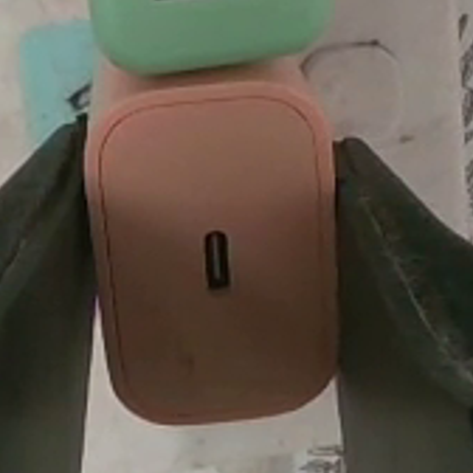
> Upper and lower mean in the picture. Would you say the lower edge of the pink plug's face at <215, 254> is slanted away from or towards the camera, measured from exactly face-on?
away
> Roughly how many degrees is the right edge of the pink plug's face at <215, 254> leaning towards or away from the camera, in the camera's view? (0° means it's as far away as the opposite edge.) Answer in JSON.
{"direction": "away", "degrees": 6}
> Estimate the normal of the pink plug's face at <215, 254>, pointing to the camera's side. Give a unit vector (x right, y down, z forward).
(0.12, 0.40, -0.91)
